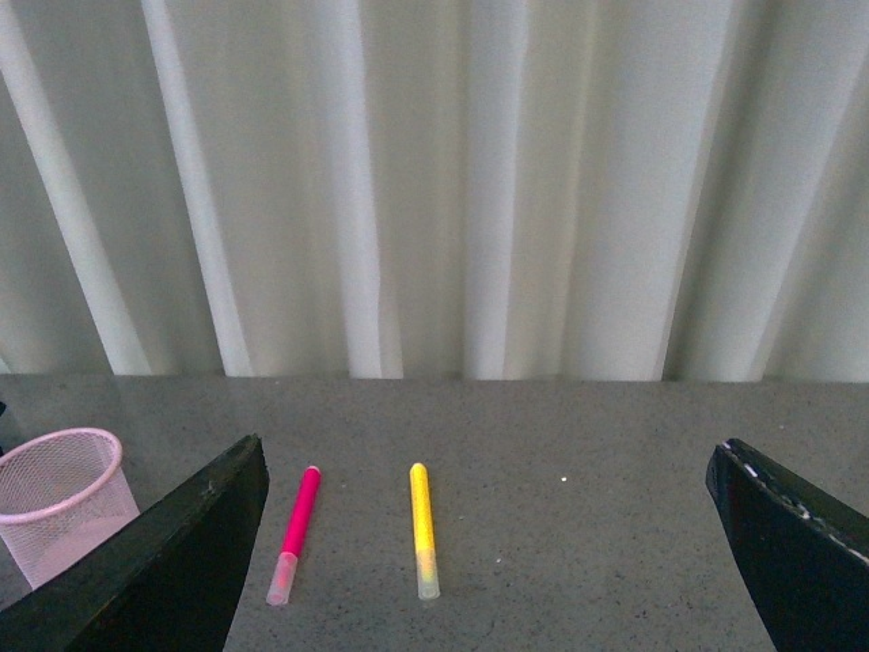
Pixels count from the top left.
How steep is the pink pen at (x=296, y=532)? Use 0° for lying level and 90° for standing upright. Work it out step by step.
Ends: upper (x=315, y=466); lower (x=275, y=605)
Axis, lower to upper (right, down, forward): x=0.00, y=-0.46, z=0.89
Up: x=-0.01, y=-0.89, z=-0.46
Result: 1°.

